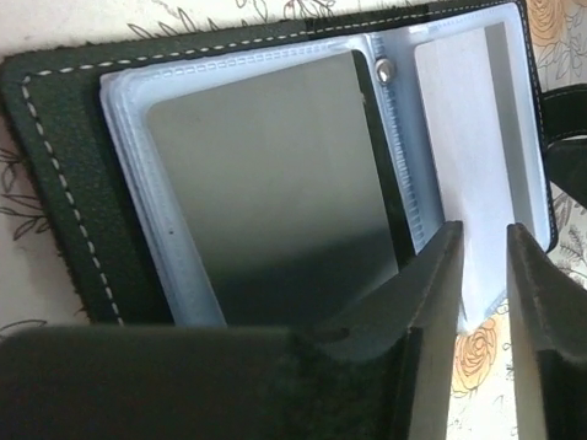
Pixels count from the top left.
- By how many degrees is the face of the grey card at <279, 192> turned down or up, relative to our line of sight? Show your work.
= Normal (right, down, forward): x=0.56, y=0.09, z=-0.82
Result: 4 degrees down
